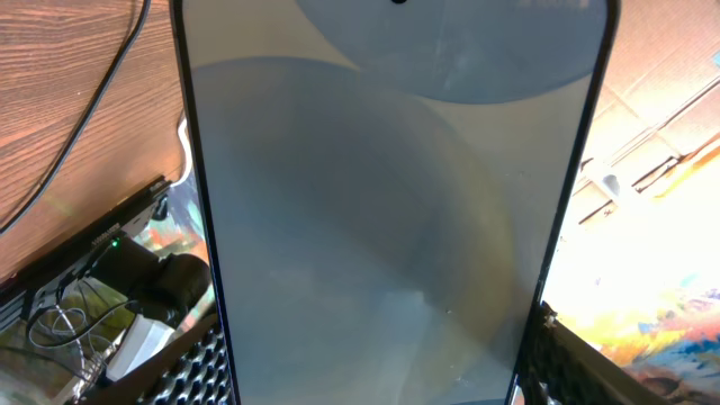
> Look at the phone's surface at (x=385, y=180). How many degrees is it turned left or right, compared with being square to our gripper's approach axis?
0 deg.
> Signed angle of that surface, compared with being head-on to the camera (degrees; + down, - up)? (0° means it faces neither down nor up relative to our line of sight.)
19
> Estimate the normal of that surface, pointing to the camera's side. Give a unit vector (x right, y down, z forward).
x=-0.01, y=0.37, z=-0.93
